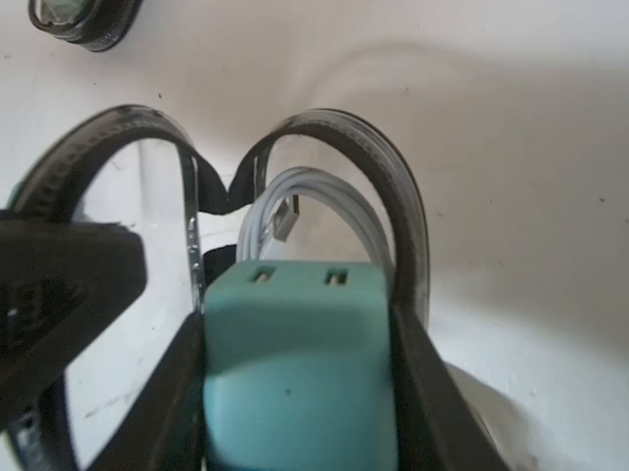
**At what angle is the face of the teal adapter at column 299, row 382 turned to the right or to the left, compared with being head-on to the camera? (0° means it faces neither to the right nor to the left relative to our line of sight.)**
5° left

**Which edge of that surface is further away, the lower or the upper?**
lower

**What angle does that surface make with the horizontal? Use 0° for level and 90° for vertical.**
22°

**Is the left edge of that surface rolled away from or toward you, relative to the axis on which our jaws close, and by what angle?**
6° away

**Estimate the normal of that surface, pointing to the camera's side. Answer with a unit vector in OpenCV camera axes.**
x=-0.04, y=0.16, z=-0.99

